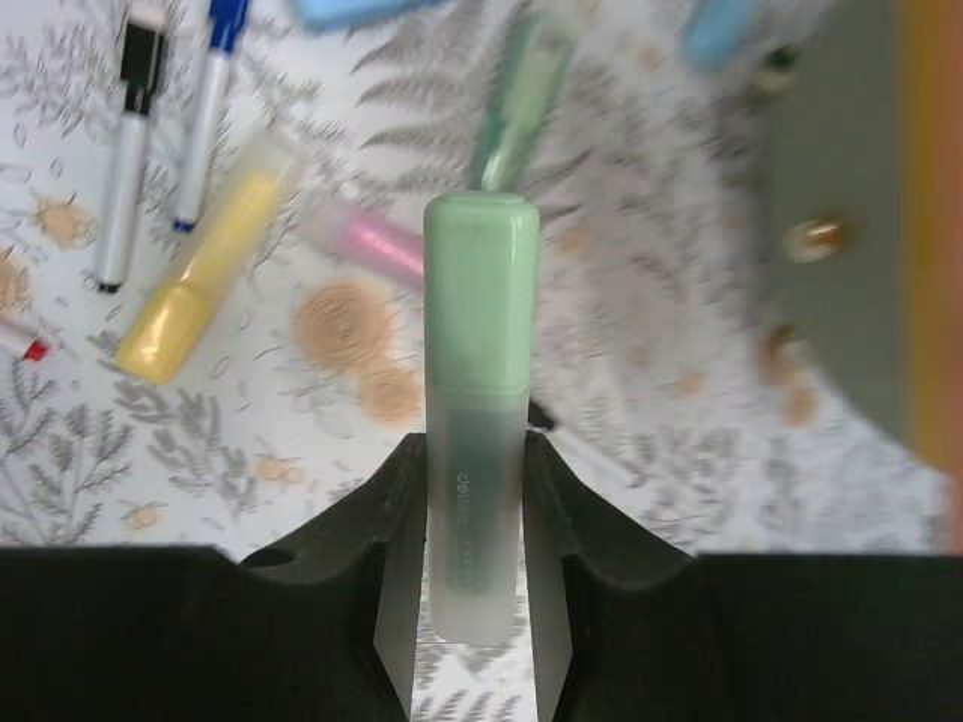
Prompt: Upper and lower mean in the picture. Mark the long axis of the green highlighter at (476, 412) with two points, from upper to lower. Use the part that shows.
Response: (482, 193) and (471, 643)

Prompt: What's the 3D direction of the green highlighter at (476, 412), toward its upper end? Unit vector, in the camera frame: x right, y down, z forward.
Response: [0.03, -0.95, -0.30]

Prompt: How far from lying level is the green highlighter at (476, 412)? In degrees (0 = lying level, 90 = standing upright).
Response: 3 degrees.

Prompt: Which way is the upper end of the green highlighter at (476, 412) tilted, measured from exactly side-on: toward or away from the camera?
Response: Toward.

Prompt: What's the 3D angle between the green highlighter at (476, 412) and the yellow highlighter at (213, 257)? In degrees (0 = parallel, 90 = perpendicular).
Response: 36 degrees.

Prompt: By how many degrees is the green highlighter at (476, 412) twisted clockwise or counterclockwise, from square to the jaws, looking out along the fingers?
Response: Clockwise by 2 degrees.

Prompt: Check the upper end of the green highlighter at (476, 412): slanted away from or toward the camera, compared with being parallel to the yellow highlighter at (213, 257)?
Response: Toward.

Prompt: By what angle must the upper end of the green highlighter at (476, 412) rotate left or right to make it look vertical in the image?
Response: Turn it left by 1 degree.

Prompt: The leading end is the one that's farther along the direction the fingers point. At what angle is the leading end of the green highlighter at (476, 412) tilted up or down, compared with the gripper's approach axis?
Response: Up by 58 degrees.

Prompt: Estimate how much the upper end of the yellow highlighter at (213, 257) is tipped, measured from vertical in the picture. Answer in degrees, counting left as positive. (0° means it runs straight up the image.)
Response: -33

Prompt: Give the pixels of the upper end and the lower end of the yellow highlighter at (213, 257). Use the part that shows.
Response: (288, 144) and (136, 376)

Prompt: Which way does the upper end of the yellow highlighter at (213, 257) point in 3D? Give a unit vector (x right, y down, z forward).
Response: [0.54, -0.84, 0.03]

